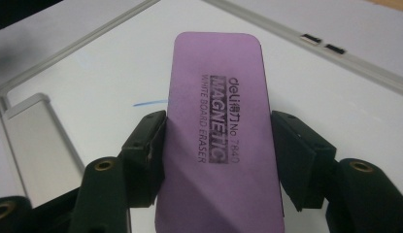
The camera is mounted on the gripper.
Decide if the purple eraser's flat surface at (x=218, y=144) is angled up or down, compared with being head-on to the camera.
Up.
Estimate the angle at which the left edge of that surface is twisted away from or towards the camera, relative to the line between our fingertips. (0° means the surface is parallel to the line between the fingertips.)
2° away.
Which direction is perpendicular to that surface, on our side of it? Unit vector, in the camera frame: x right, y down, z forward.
(-0.01, -0.42, -0.91)
